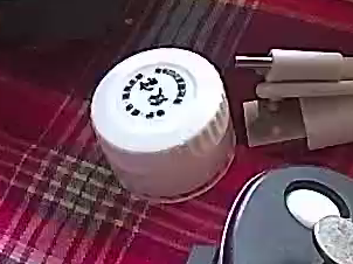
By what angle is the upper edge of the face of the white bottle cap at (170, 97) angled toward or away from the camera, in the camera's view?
away from the camera by 39°
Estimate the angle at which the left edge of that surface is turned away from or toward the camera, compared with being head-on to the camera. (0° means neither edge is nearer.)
away from the camera by 16°
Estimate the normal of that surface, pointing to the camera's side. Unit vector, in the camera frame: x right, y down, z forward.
[-0.21, -0.58, -0.79]
